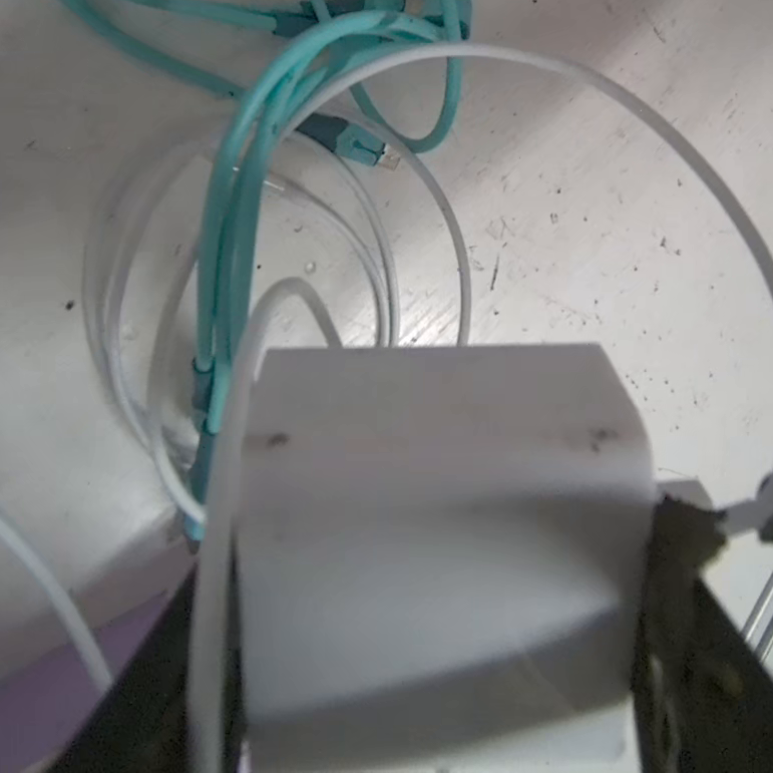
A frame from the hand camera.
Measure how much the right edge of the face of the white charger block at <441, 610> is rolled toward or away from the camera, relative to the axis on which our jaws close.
Away by 5°
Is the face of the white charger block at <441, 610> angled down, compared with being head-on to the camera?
Yes
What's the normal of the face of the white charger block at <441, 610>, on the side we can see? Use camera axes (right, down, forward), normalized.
(0.04, 0.45, -0.89)
